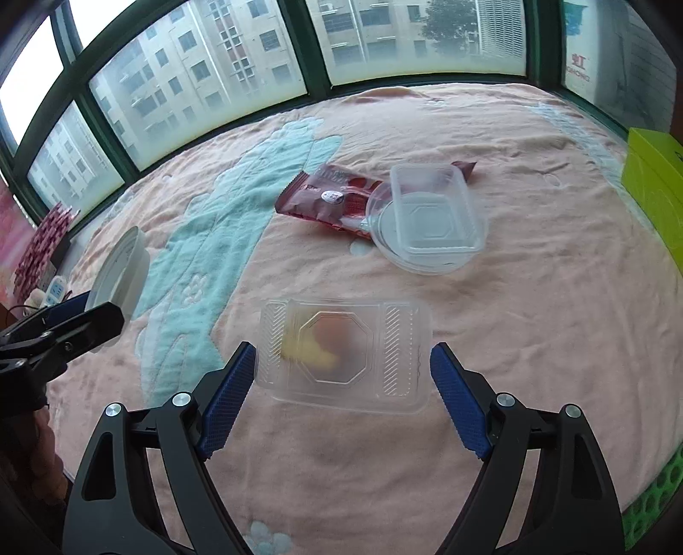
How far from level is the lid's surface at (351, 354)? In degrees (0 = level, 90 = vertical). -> 16°
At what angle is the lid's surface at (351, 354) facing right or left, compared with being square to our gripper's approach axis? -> left by 9°
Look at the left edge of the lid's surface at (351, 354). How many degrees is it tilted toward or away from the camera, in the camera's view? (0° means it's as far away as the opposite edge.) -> away by 5°
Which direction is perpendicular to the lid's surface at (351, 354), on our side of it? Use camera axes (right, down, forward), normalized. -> [-0.13, -0.34, -0.93]
